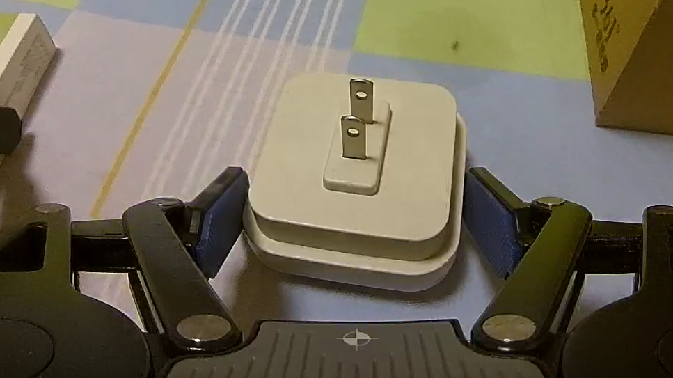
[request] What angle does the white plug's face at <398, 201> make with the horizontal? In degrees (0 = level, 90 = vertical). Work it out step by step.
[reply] Normal (right, down, forward): [-0.06, -0.45, -0.89]
Up: [-0.03, -0.44, -0.90]
Result: 2 degrees
